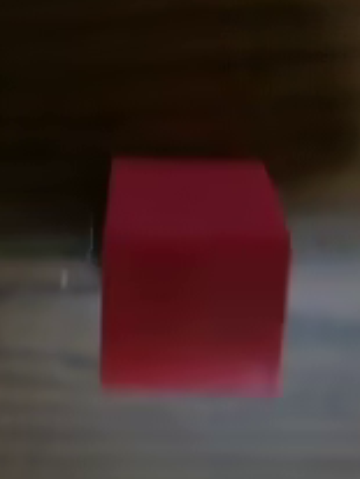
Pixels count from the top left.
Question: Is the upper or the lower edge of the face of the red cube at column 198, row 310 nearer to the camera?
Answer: The upper edge

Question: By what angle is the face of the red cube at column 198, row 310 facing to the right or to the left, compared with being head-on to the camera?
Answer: 5° to the right

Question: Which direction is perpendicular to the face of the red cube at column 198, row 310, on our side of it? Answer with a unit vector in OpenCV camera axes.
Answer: [0.06, 0.31, -0.95]

